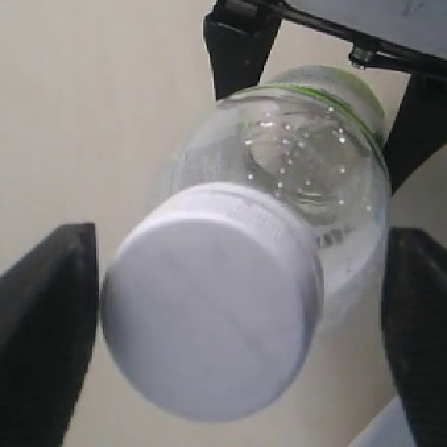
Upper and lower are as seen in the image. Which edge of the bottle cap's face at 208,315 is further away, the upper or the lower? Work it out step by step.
Normal (right, down, forward): (-0.35, 0.24, -0.91)
Result: lower
